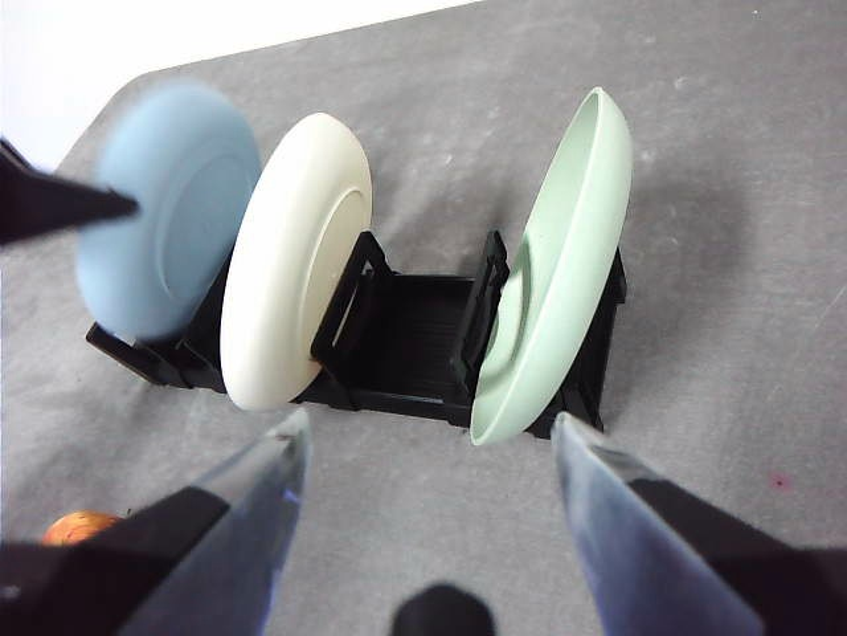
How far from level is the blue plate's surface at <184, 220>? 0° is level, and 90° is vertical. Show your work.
Normal (right, down, forward): x=0.93, y=0.32, z=-0.16
Up: x=-0.37, y=-0.54, z=-0.76
Result: 67°.

